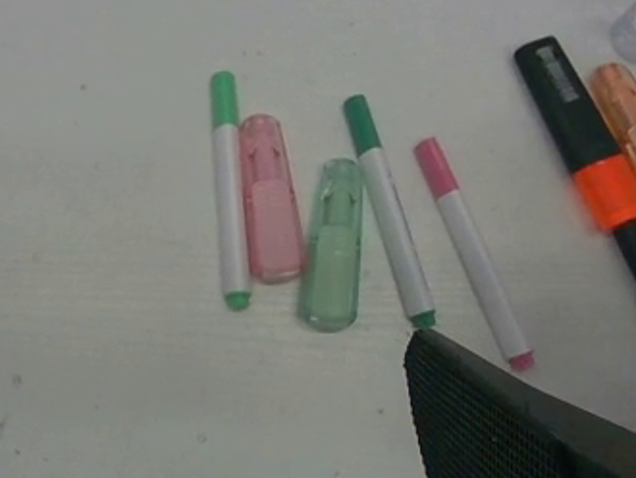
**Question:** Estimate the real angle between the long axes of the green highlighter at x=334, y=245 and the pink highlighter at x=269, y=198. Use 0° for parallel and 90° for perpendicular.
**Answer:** 14 deg

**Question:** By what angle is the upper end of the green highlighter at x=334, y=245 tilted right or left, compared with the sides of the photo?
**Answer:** 5 deg right

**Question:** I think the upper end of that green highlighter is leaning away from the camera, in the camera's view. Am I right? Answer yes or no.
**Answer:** Yes

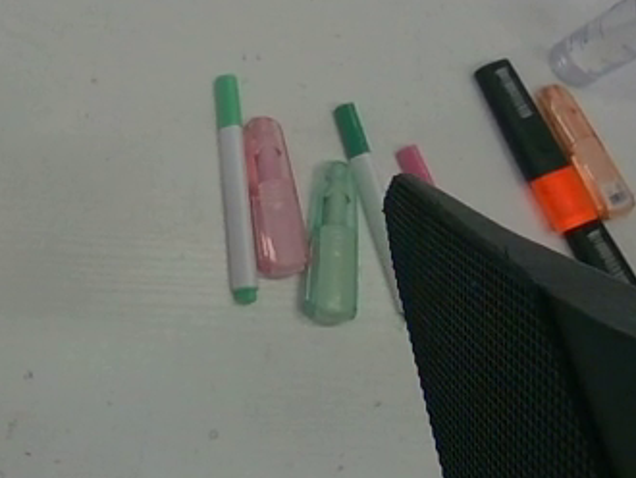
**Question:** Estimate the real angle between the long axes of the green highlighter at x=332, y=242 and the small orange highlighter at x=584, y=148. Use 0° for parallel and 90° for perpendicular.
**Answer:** 28 deg

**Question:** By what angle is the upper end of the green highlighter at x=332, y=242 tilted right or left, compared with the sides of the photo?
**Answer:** 2 deg right

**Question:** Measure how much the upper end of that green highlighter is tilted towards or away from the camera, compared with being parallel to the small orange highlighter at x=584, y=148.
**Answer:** 11 deg away from the camera

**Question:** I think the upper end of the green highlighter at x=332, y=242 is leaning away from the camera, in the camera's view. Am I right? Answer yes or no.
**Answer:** Yes

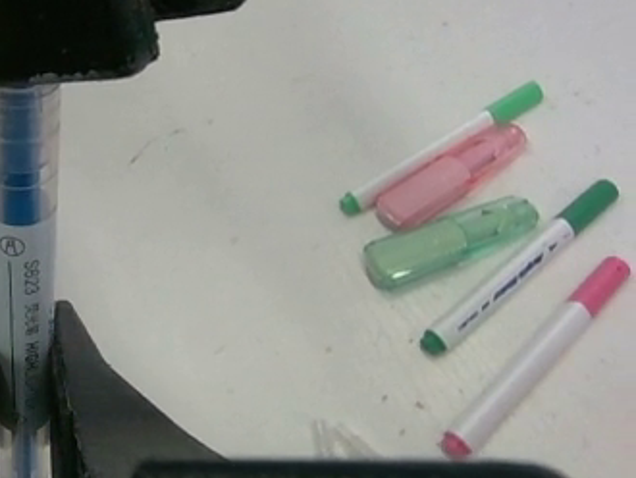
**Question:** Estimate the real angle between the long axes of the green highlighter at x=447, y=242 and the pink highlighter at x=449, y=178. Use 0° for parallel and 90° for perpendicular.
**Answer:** 14 deg

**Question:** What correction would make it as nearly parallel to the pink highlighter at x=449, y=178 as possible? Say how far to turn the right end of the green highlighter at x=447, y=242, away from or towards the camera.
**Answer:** Turn it 6 deg away from the camera

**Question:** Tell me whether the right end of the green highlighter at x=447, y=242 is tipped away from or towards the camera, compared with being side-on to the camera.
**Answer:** Away from the camera

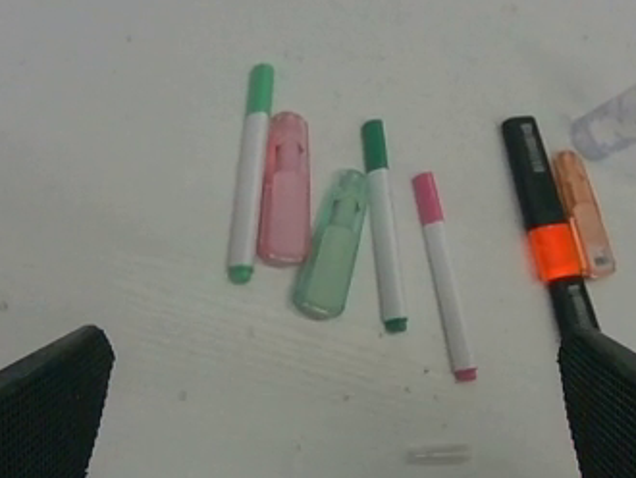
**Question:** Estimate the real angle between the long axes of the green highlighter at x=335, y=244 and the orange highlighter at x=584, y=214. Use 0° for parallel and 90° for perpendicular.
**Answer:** 29 deg

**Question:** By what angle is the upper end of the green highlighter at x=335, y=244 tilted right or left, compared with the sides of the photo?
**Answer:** 16 deg right

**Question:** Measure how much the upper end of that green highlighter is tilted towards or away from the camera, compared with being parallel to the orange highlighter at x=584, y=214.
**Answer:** 9 deg away from the camera

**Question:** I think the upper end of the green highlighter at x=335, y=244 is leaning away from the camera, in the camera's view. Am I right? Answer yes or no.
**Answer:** Yes

